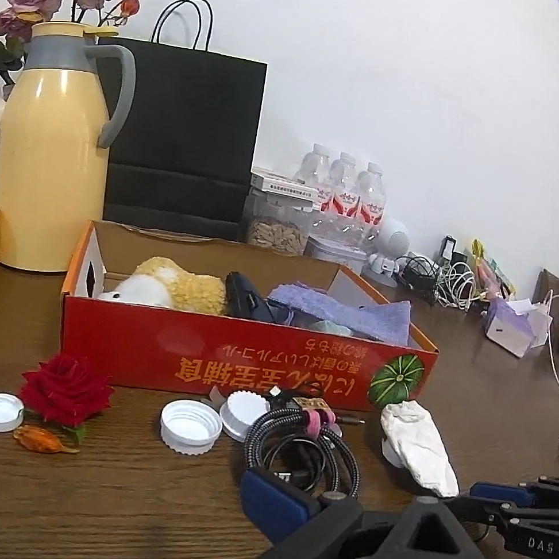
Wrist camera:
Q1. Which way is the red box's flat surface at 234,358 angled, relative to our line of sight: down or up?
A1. down

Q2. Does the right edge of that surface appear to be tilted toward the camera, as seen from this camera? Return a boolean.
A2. false

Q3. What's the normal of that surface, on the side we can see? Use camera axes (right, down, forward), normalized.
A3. [0.30, 0.40, -0.87]

